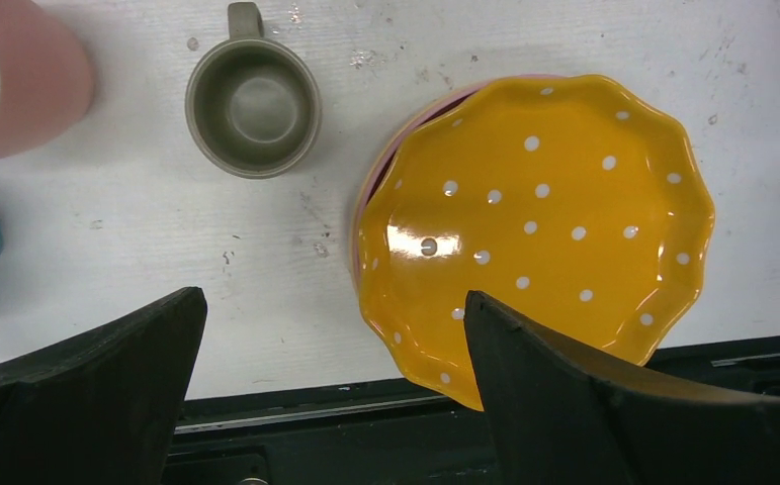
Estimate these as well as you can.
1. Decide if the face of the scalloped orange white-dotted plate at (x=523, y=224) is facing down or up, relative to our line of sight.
Down.
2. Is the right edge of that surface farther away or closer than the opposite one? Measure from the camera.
Farther away.
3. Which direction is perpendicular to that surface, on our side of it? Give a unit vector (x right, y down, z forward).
(0.09, 0.29, -0.95)
